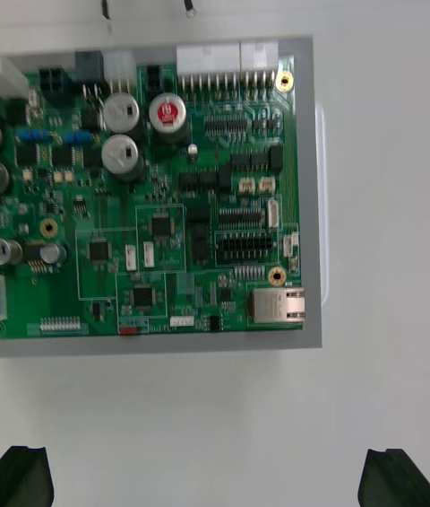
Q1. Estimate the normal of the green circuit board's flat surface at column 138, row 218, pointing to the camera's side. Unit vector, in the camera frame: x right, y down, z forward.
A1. [-0.03, -0.04, -1.00]

